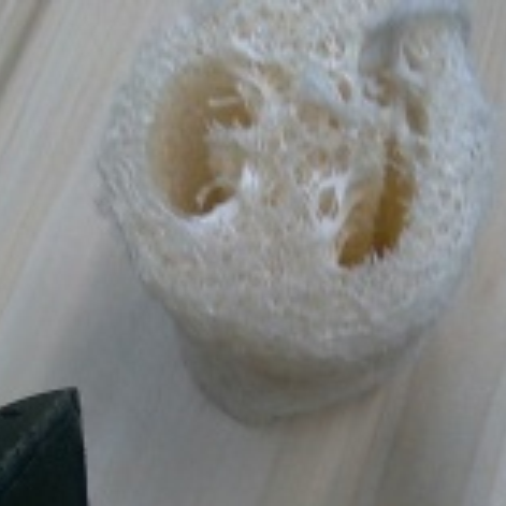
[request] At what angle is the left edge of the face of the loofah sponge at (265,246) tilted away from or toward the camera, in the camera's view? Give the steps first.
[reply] Normal (right, down, forward): x=-0.27, y=-0.22, z=-0.94
Result: 15° away from the camera.
